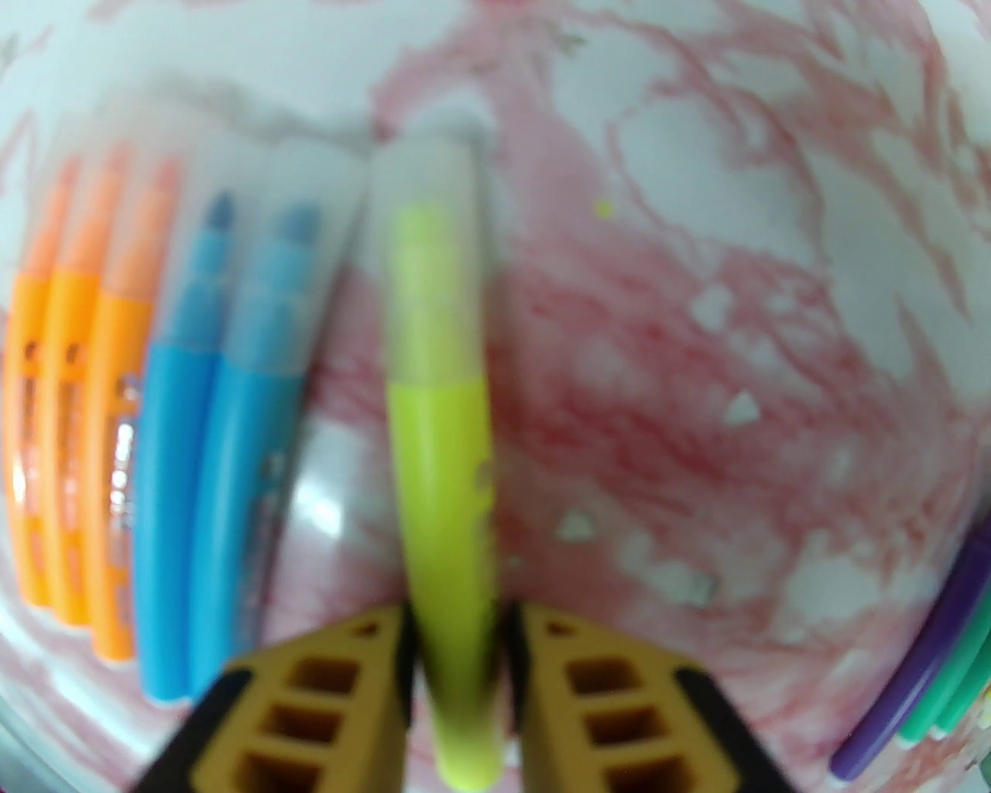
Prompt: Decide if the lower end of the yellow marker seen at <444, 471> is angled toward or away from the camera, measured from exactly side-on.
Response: away

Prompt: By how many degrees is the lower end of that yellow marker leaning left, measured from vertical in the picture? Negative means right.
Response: -4

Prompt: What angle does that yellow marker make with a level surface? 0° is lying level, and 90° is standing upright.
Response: 4 deg

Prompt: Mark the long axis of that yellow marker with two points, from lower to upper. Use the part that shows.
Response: <470, 792> and <425, 134>

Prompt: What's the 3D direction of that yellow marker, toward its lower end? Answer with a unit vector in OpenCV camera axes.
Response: x=0.05, y=0.99, z=0.12

